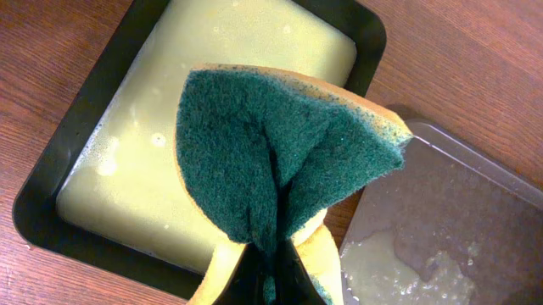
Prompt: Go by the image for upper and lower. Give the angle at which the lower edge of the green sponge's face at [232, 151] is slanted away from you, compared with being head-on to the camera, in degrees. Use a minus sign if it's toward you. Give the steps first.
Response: Normal (right, down, forward): (-0.04, -0.03, -1.00)
Result: -2

